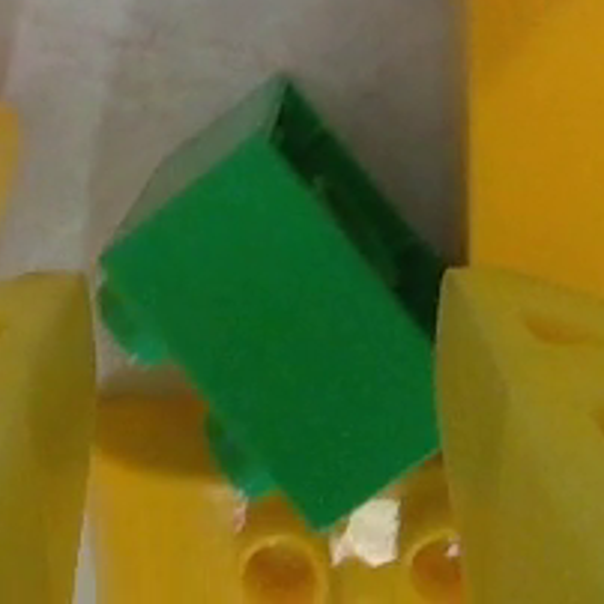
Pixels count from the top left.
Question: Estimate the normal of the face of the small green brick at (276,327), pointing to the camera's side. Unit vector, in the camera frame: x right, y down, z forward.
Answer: (-0.04, 0.37, -0.93)

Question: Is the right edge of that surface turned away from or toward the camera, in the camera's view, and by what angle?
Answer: 4 degrees toward.

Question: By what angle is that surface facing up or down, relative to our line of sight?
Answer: 23 degrees down.

